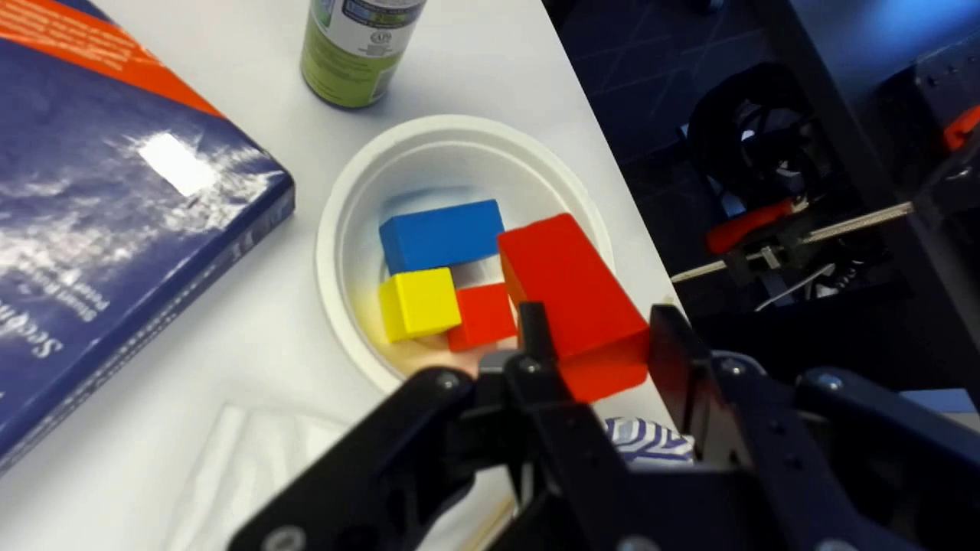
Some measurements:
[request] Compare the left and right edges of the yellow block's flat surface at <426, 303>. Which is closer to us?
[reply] left
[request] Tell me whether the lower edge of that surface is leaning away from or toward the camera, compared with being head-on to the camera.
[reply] toward
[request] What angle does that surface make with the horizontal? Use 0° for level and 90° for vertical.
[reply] 2°
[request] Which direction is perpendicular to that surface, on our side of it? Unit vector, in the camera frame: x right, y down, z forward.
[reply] [0.35, -0.24, -0.90]
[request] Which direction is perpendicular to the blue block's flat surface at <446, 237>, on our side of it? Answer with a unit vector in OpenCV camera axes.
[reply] [0.38, -0.21, -0.90]
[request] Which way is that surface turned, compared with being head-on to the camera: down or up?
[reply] up
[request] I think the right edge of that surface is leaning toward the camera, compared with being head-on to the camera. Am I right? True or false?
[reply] false
